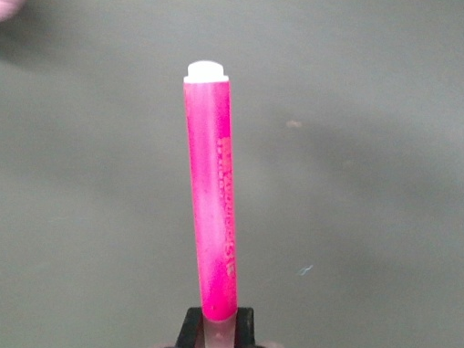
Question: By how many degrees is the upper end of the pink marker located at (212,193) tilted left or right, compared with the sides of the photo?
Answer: Left by 2 deg.

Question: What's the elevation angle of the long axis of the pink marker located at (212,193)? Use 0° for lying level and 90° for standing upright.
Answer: 3 deg.

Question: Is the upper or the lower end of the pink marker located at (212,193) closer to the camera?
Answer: The upper end.

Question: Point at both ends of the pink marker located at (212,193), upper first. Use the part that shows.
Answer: (207,61) and (218,320)

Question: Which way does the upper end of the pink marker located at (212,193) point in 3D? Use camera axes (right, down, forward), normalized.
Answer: (-0.02, -0.96, -0.28)

